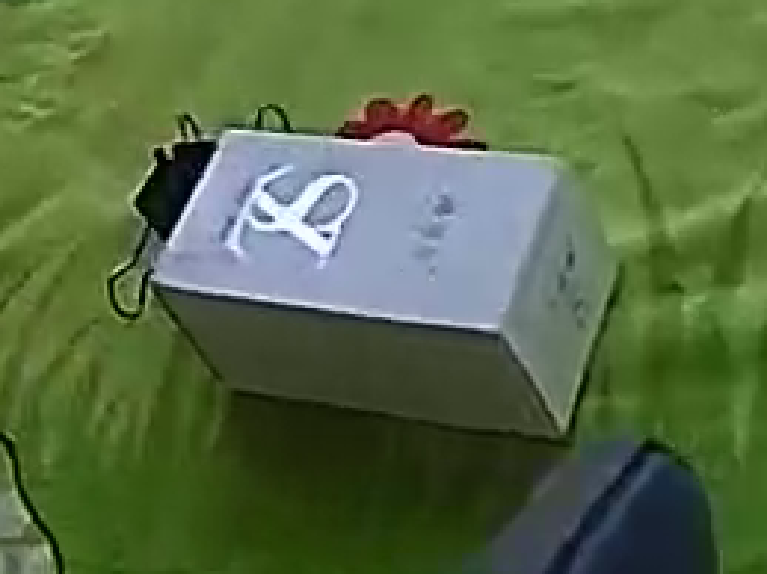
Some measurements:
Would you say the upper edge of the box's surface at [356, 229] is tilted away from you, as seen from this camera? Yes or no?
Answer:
Yes
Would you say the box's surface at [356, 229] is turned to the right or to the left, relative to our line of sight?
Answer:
Left
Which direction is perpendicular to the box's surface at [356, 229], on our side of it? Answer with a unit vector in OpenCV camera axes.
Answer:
x=-0.38, y=-0.58, z=-0.72
